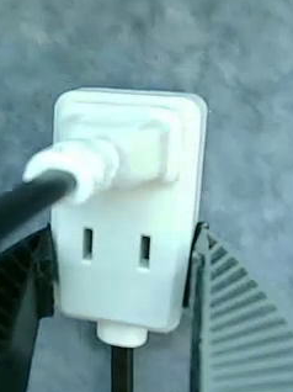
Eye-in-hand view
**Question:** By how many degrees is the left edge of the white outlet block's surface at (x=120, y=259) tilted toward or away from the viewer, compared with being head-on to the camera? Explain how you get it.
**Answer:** Normal (right, down, forward): x=-0.20, y=0.27, z=-0.94
Result: Away from the viewer by 15°.

